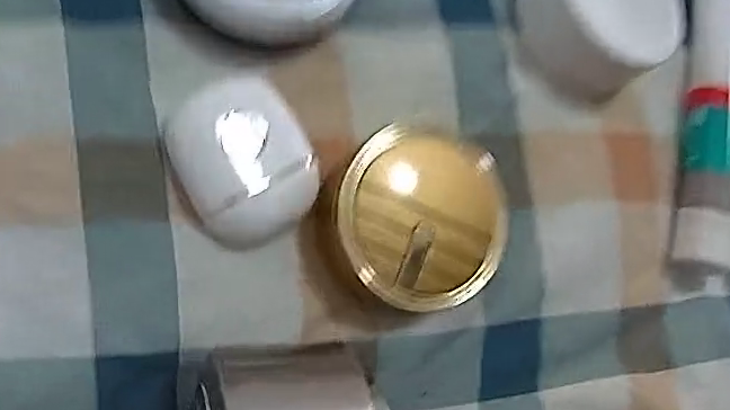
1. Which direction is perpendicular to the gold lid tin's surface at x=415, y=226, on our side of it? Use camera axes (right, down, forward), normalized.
x=0.27, y=-0.13, z=-0.95
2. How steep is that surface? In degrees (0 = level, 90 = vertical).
5 degrees
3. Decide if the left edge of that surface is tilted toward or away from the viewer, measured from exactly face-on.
Toward
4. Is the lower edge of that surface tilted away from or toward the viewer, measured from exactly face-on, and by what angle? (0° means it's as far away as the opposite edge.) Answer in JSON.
{"direction": "toward", "degrees": 6}
